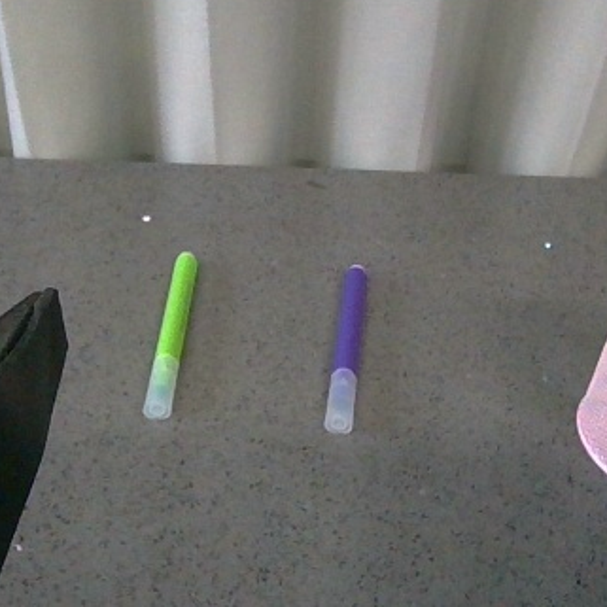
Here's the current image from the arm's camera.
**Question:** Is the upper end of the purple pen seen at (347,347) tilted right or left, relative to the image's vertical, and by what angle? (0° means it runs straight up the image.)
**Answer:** Right by 7 degrees.

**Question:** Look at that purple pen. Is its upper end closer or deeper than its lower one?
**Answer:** Deeper.

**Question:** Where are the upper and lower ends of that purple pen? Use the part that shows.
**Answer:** (357,265) and (337,433)

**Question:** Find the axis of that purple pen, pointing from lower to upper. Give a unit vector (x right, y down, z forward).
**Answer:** x=0.14, y=-0.67, z=0.73

